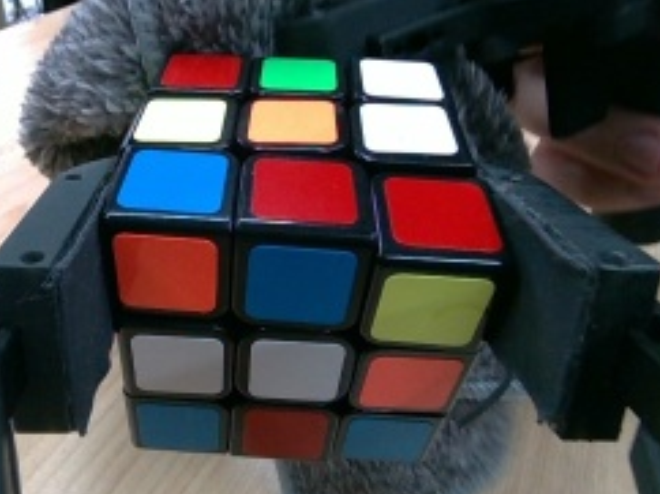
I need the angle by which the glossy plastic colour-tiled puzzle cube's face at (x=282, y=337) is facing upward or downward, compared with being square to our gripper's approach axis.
down by 14 degrees
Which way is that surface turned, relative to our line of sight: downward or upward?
down
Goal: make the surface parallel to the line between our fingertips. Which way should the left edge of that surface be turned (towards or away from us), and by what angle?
turn it towards us by 5 degrees
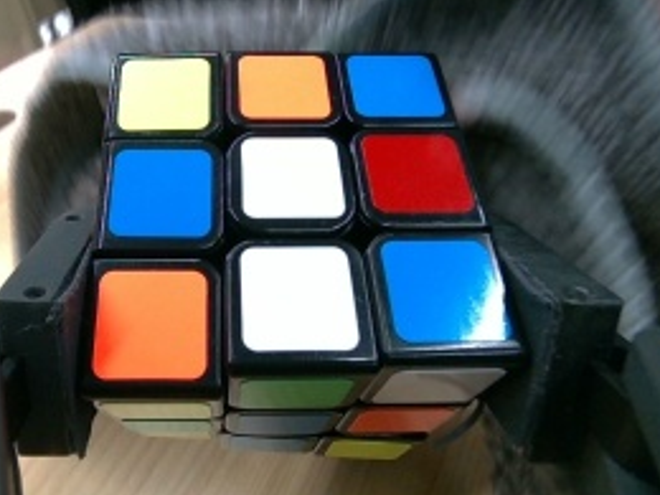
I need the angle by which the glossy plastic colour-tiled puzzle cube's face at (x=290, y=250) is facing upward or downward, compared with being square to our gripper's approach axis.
up by 45 degrees
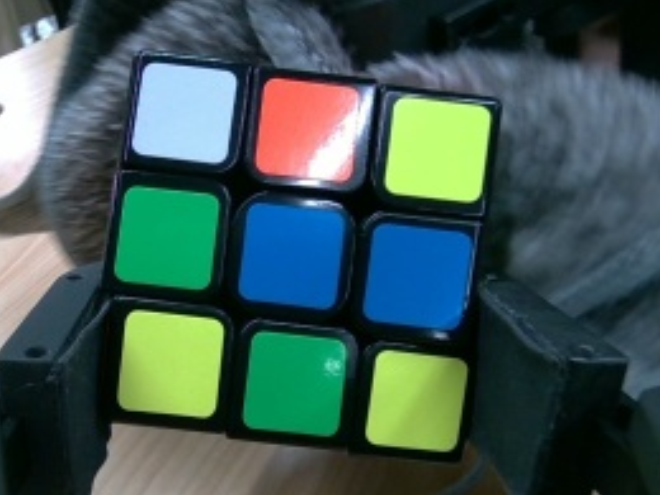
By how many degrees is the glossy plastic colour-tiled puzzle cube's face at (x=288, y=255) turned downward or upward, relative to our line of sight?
up by 8 degrees
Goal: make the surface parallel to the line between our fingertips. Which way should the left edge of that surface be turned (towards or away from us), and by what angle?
turn it towards us by 4 degrees
